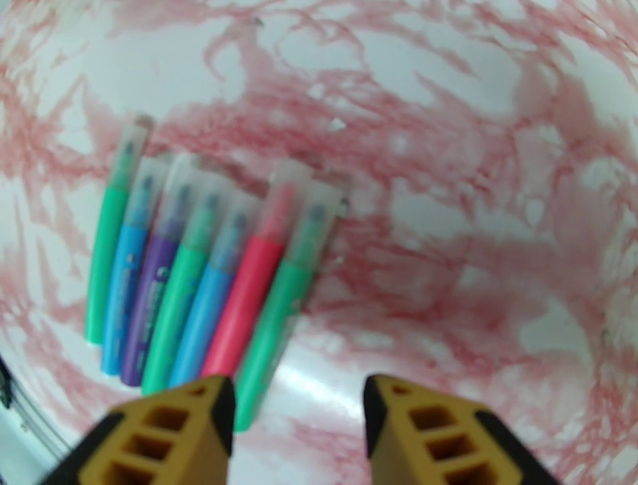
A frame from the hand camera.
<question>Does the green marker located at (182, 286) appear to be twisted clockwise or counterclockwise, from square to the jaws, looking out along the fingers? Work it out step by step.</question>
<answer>Ends: upper (221, 175); lower (152, 397)
Axis, lower to upper (right, down, forward): [0.37, -0.93, -0.07]
Fingers: [-0.05, -0.49, 0.87]
Result: Clockwise.</answer>
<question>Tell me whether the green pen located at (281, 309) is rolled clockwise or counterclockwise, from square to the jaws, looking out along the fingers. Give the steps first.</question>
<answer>Ends: upper (327, 184); lower (234, 431)
Axis, lower to upper (right, down, forward): [0.35, -0.94, -0.03]
Fingers: [-0.05, -0.49, 0.87]
Result: Clockwise.</answer>
